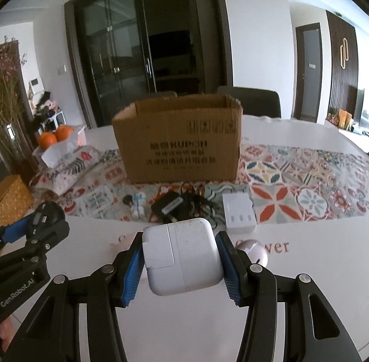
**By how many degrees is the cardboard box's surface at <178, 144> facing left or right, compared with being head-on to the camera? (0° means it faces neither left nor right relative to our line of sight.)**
8 deg left.

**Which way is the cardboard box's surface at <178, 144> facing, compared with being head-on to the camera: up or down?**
Down.

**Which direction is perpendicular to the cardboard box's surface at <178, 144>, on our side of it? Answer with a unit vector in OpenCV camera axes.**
x=-0.09, y=0.63, z=-0.77

